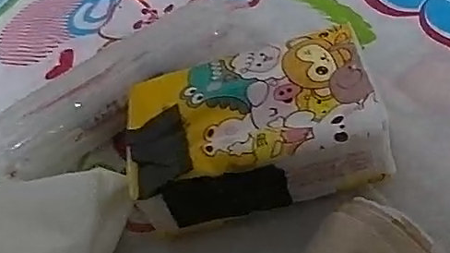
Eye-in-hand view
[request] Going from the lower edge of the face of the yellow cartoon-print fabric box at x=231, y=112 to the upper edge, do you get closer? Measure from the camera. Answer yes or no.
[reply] no
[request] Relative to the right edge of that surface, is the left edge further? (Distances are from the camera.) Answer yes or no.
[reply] yes
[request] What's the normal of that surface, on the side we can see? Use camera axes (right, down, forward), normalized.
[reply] (-0.27, -0.65, -0.71)
